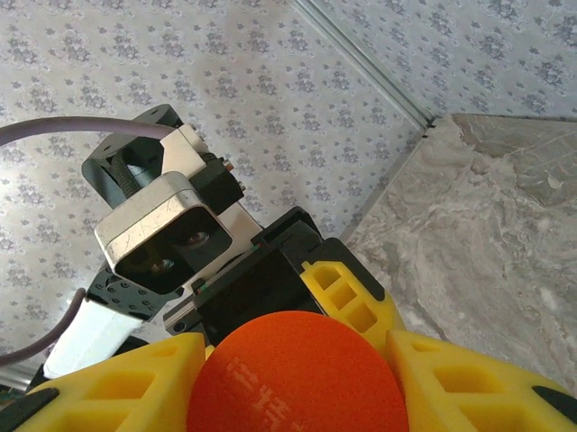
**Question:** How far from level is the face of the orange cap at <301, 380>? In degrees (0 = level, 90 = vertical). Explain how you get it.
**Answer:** Normal (right, down, forward): (-0.07, -0.54, -0.84)
Up: (-0.77, -0.51, -0.39)
Result: 49 deg.

